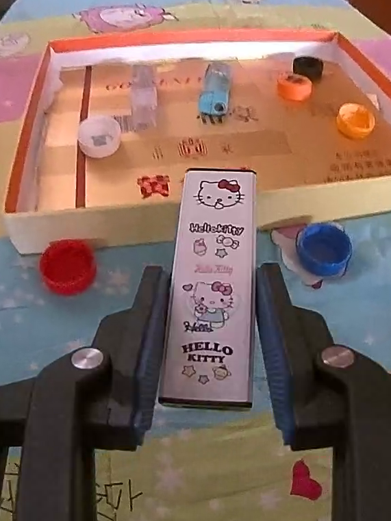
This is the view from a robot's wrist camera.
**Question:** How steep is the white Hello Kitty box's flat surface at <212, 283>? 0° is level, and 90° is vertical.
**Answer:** 11°.

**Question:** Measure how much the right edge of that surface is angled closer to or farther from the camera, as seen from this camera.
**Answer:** 0°.

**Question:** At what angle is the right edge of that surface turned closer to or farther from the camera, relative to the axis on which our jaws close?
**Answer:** 1° closer.

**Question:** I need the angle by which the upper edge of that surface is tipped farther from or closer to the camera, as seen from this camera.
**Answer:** 23° farther.

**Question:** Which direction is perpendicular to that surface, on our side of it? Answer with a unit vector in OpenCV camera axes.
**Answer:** x=-0.04, y=-0.45, z=-0.89

